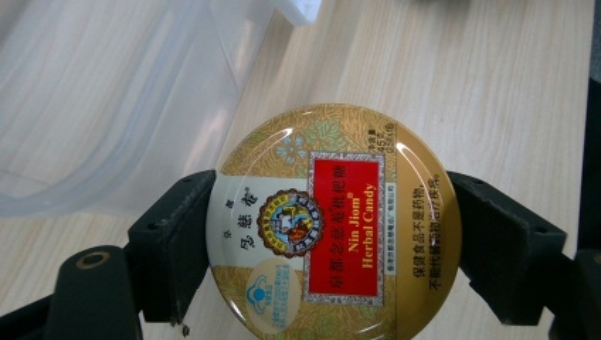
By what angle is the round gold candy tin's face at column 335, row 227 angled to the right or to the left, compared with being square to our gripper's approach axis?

3° to the left.

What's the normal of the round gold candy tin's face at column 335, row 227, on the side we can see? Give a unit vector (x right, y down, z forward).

x=-0.04, y=-0.11, z=-0.99

